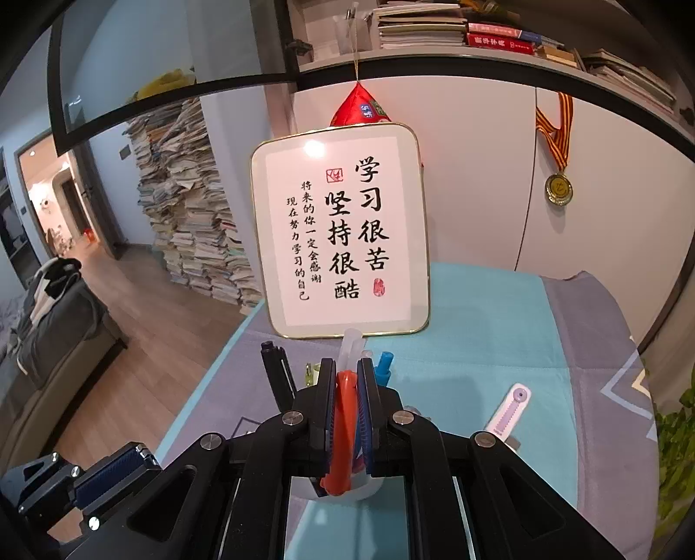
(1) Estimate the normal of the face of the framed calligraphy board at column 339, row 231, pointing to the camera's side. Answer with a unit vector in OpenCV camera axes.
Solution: [-0.11, 0.21, -0.97]
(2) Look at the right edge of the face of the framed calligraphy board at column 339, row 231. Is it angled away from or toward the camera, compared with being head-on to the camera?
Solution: Toward.
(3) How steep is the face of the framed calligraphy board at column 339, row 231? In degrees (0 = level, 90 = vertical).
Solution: 64 degrees.
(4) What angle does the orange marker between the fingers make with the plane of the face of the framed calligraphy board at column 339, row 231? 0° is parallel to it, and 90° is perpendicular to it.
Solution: 27 degrees.
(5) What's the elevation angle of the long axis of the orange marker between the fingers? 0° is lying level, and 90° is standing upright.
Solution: 37 degrees.
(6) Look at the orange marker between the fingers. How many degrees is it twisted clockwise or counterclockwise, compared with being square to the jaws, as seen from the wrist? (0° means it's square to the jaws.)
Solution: 5 degrees clockwise.
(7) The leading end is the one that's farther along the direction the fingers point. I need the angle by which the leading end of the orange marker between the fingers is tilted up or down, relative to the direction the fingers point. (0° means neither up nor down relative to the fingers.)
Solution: 64 degrees up.
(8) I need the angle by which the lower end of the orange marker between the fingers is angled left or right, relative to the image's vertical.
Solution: 6 degrees left.
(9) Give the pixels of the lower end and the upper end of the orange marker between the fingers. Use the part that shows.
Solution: column 338, row 495 and column 350, row 370
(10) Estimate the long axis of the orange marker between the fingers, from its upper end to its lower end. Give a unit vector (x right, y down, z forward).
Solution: [-0.09, 0.97, -0.25]
